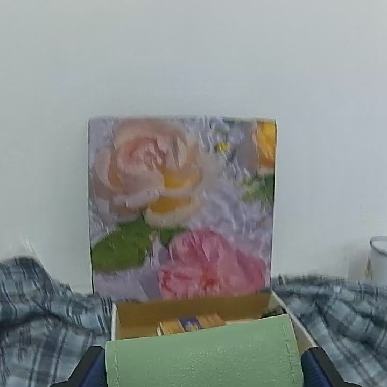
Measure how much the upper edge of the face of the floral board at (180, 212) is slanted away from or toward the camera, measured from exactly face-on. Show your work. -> Normal (right, down, forward): [0.07, 0.02, -1.00]
Result: 4 deg toward the camera
